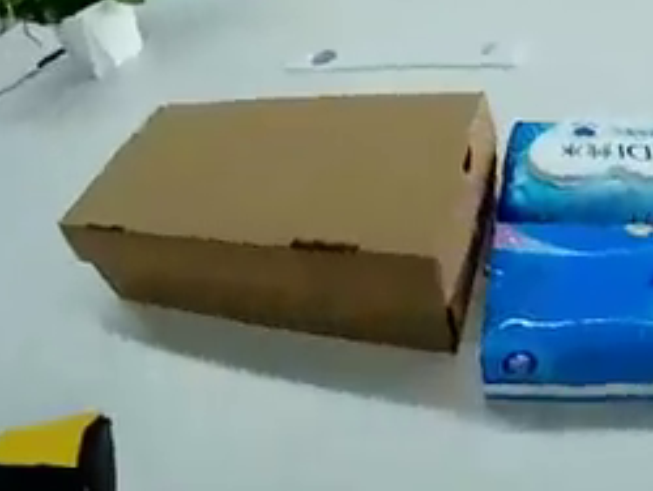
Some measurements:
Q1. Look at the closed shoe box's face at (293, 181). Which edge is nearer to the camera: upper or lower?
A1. the lower edge

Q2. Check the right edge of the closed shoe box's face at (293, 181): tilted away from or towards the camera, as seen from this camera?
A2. towards the camera

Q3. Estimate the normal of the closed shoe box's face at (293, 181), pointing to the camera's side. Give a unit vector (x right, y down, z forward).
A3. [-0.28, -0.68, -0.68]

